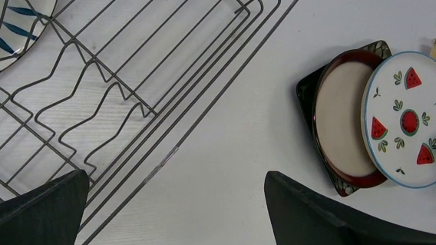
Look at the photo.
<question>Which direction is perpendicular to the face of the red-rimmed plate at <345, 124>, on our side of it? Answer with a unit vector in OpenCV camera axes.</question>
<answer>(0.45, -0.07, -0.89)</answer>
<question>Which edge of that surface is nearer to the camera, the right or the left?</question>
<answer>left</answer>
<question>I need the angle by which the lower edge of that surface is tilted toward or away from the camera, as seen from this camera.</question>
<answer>5° toward</answer>
